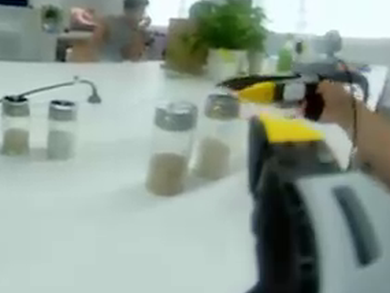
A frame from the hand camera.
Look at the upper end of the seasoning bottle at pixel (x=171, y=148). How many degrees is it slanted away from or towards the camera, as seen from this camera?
towards the camera by 26°

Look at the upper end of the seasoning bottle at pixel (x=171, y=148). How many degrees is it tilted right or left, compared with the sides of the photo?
right by 8°

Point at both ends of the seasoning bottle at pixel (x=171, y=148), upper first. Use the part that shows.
(x=177, y=101) and (x=164, y=195)

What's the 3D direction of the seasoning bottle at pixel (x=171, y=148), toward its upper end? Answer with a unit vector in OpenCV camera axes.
[0.11, -0.90, -0.42]

